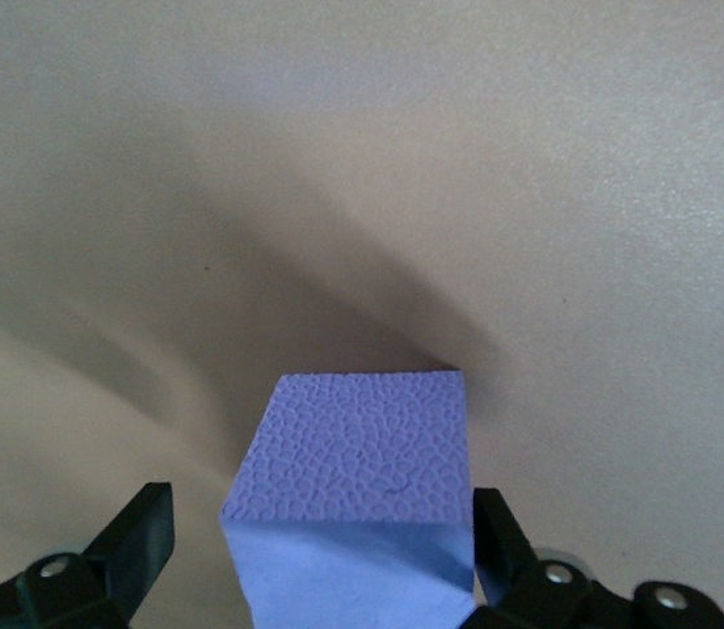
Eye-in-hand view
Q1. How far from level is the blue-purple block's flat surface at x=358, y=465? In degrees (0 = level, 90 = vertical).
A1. 89 degrees

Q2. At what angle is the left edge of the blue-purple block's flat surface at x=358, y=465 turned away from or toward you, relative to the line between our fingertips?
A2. 5 degrees away from me

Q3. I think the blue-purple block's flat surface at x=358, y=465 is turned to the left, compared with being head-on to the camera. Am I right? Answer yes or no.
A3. Yes

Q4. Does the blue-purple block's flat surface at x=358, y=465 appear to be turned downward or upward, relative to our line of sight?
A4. Upward

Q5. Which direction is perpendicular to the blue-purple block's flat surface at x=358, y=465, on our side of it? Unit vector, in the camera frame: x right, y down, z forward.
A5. x=-0.11, y=-0.88, z=-0.46

